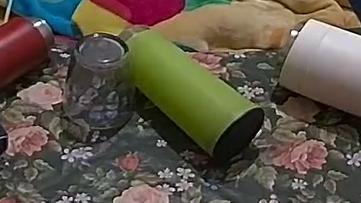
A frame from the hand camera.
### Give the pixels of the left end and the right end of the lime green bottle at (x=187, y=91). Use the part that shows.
(x=129, y=34) and (x=248, y=146)

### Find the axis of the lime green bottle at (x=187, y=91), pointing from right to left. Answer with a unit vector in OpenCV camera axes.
x=-0.60, y=-0.63, z=0.50

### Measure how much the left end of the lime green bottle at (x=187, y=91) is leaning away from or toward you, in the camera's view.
31° away from me

